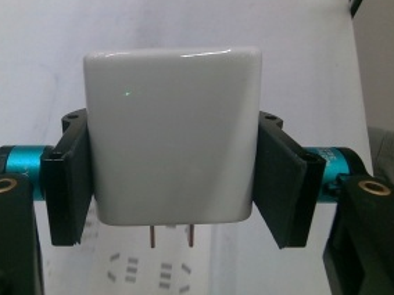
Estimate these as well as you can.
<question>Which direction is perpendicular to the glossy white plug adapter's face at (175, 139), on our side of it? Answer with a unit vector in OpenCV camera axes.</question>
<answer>[0.15, 0.32, -0.94]</answer>
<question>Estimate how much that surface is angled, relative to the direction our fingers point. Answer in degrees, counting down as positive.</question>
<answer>-2</answer>
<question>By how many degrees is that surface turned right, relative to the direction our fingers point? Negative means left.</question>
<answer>-1</answer>
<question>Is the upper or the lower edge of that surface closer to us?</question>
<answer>Upper</answer>
